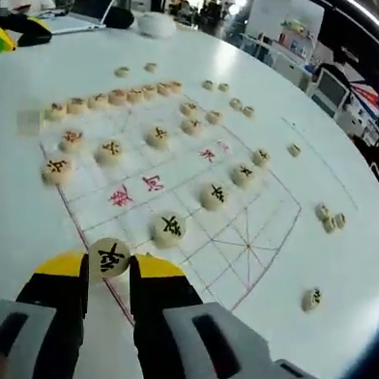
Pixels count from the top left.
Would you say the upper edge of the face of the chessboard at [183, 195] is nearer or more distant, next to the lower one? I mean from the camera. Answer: more distant
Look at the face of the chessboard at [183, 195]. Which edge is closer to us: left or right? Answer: the left edge
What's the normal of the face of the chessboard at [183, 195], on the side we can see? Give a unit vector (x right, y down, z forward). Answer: x=0.37, y=-0.56, z=-0.74
